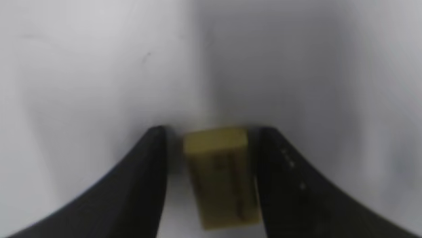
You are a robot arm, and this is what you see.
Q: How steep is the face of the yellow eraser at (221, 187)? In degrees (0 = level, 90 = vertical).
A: 1°
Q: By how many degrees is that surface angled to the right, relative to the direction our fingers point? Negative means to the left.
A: 1
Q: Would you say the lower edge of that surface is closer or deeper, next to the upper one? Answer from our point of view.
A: Deeper
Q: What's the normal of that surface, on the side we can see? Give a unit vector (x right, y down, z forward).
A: x=0.02, y=0.47, z=-0.88
